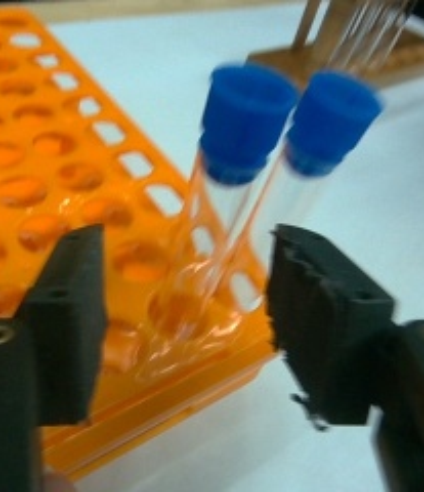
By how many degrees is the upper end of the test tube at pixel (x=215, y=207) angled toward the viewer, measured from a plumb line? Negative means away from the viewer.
5
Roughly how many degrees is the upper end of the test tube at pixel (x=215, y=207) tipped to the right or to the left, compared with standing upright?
to the left by 1 deg
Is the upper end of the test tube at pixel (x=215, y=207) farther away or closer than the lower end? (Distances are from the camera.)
closer
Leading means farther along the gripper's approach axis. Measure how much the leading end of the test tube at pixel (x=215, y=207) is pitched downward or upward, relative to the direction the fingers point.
downward by 55 deg
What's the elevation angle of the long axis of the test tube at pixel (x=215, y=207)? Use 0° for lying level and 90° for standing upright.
85 deg
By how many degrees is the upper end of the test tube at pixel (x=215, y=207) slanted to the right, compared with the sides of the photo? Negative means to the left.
19
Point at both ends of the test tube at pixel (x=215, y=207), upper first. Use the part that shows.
(x=263, y=68) and (x=171, y=336)
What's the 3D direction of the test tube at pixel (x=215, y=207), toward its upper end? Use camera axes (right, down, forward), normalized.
(0.22, -0.61, -0.76)
